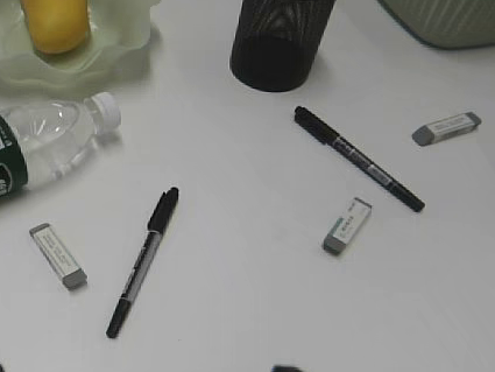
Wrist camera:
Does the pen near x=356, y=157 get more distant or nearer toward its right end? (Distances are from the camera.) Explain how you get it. Ends: right x=422, y=208; left x=294, y=109
Axis, left to right (right, down, forward): (0.68, 0.63, -0.37)
Result: Nearer.
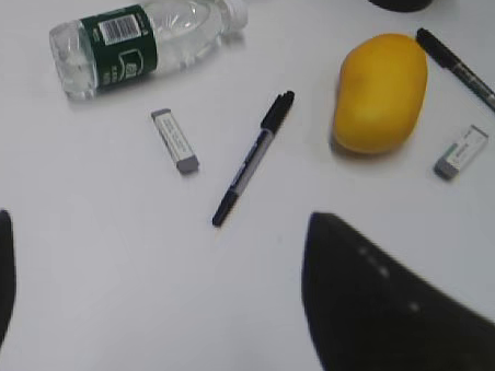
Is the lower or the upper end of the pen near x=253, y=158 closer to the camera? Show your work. Ends: upper x=290, y=90; lower x=216, y=226
Axis, lower to upper (right, down, forward): (0.41, -0.76, 0.51)
Result: Lower.
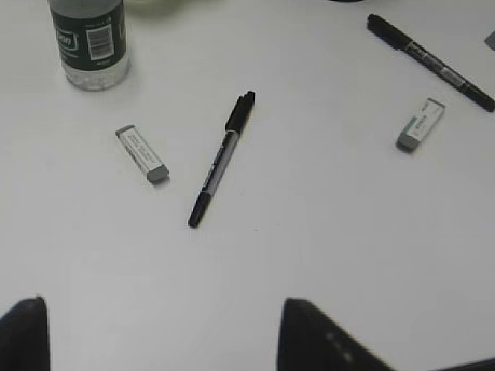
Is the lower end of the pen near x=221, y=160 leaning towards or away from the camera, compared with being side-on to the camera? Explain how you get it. Ends: lower x=192, y=227; upper x=250, y=90
Axis, upper to lower (right, down, forward): (-0.29, 0.77, -0.57)
Result: Towards.
